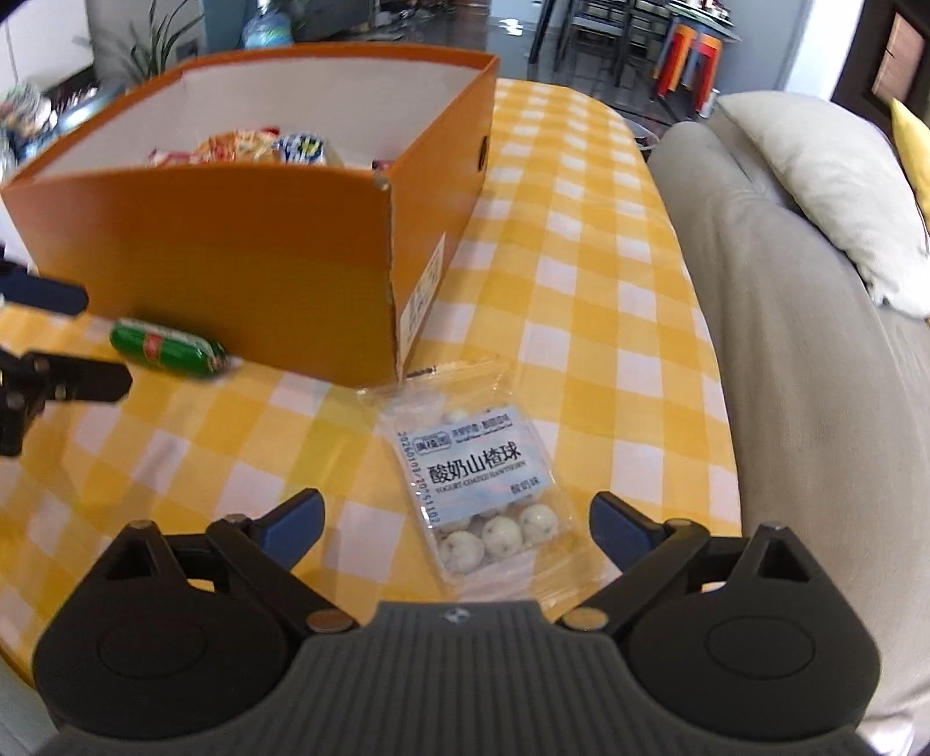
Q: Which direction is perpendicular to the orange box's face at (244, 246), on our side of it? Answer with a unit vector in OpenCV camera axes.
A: x=-0.21, y=0.77, z=-0.60
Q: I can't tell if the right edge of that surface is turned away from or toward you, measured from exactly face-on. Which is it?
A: toward
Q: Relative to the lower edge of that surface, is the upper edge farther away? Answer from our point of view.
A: no
